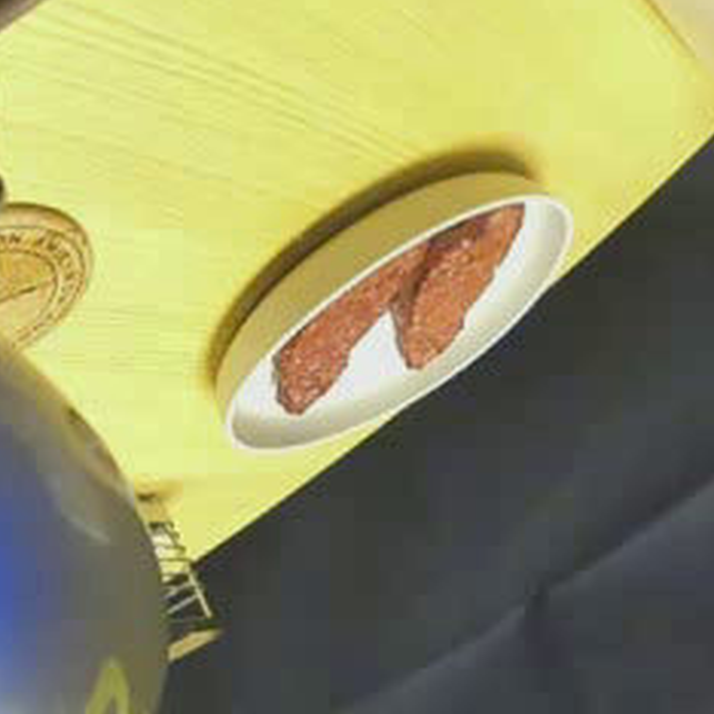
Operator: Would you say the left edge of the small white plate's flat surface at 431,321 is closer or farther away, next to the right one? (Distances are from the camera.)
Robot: closer
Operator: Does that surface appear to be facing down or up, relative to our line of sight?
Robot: down
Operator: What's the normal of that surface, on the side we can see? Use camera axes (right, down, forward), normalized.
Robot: [0.54, 0.74, -0.41]
